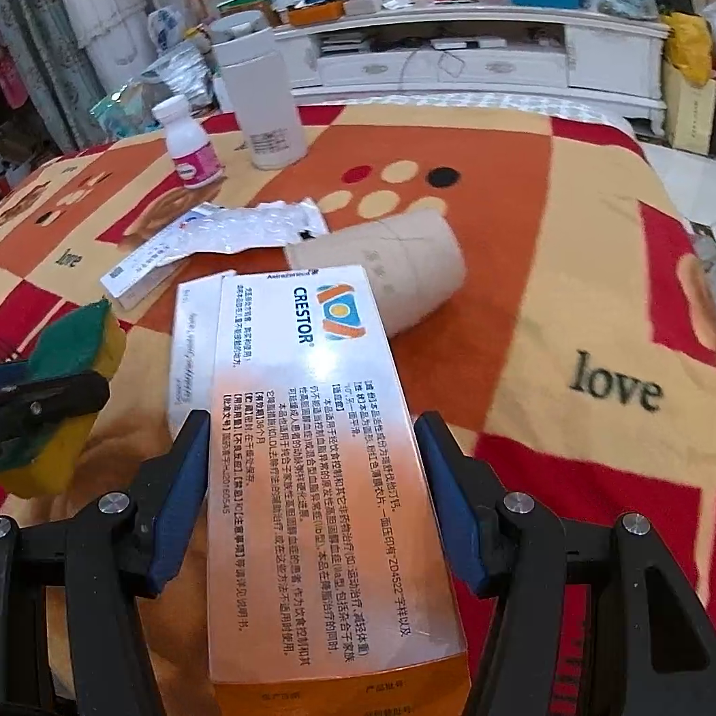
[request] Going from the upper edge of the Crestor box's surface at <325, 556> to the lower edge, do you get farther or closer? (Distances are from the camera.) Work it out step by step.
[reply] Normal (right, down, forward): [-0.02, -0.65, -0.76]
Result: closer
